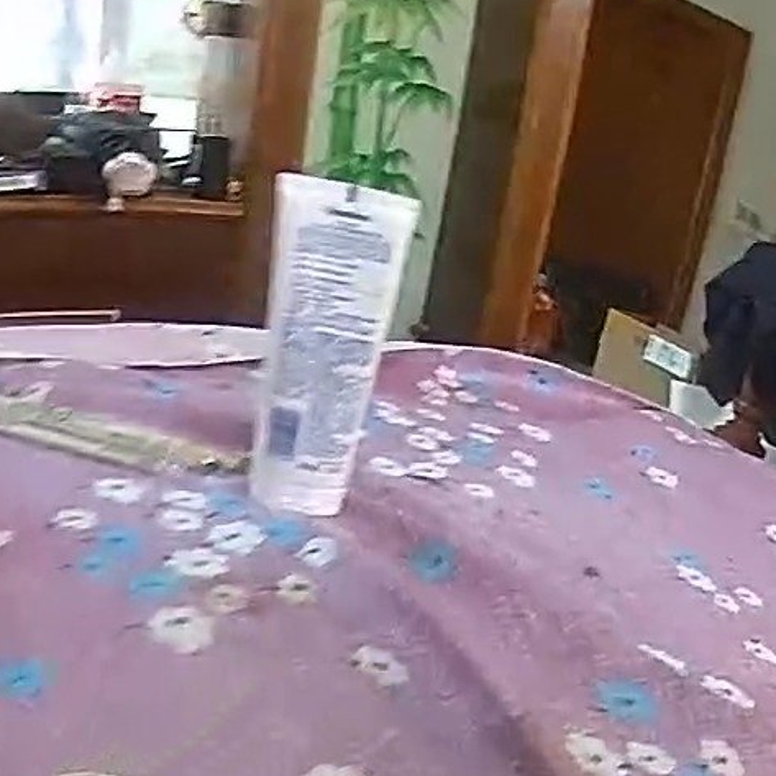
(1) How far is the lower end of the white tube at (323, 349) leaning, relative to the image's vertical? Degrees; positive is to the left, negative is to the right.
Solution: 9
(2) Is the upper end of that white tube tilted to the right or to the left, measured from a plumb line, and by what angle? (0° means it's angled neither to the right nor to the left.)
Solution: Left by 1 degree.
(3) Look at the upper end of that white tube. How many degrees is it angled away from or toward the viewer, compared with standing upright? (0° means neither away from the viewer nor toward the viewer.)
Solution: Away by 6 degrees.
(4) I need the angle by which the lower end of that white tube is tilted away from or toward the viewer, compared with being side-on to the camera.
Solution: Away by 7 degrees.
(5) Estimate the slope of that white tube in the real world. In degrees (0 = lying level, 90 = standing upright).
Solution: 84 degrees.
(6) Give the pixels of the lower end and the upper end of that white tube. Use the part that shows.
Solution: (296, 518) and (348, 182)
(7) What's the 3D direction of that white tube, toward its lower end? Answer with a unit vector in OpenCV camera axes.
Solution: [-0.20, 0.97, 0.15]
